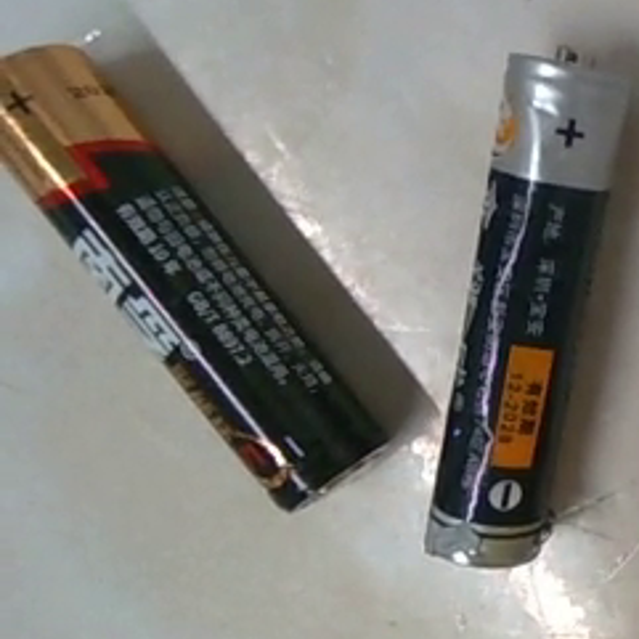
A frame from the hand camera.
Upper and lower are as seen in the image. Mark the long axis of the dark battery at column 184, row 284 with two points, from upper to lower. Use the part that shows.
column 1, row 59 and column 340, row 478
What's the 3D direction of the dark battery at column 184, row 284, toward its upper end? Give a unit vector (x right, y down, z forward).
(-0.57, -0.80, 0.18)
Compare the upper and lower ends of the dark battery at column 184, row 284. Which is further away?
Upper
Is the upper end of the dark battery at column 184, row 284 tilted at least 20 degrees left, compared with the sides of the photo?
Yes
